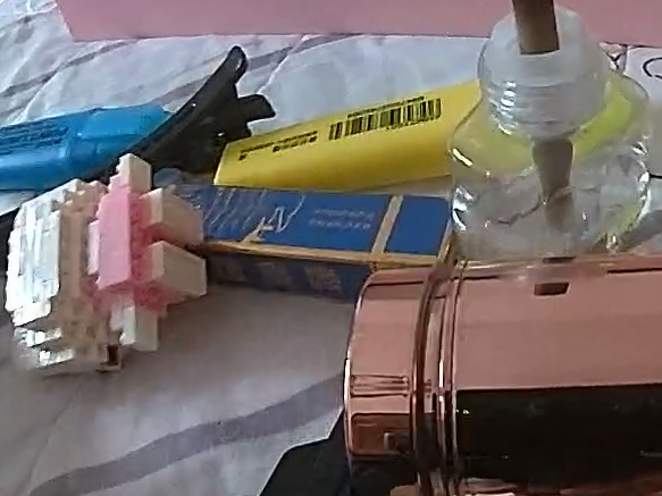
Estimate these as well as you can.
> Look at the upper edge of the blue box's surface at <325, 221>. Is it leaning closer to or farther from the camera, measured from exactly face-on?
farther
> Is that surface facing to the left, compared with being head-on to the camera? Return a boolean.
true
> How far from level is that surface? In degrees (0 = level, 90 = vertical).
0°
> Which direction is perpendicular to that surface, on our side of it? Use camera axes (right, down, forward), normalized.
(-0.27, -0.65, -0.71)
